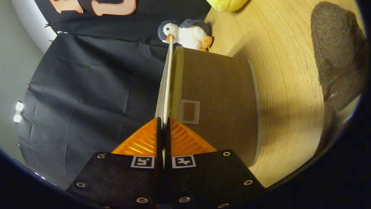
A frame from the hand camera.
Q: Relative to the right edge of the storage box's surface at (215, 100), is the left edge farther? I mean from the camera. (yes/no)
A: No
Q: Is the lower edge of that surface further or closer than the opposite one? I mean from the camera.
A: Closer
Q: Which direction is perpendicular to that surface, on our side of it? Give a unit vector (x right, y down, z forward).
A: [0.34, -0.20, -0.92]
